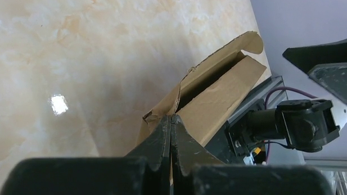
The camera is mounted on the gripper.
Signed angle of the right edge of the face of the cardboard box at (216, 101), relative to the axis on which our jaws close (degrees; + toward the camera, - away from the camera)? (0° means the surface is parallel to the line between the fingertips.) -26
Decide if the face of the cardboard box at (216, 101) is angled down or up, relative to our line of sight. up
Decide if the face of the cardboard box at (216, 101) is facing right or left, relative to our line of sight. right
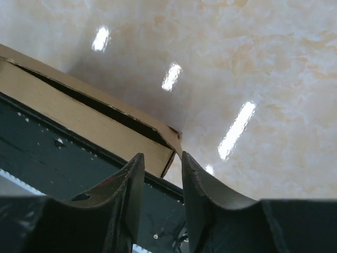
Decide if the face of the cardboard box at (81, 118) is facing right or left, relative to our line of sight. left
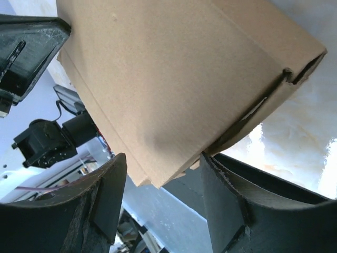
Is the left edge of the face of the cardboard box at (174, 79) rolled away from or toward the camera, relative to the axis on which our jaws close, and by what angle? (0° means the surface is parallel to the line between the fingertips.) away by 43°
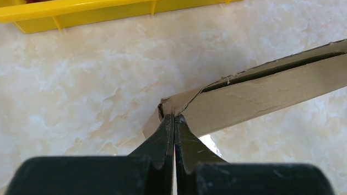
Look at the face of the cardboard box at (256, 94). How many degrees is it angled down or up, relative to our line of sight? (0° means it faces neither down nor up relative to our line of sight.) up by 6°
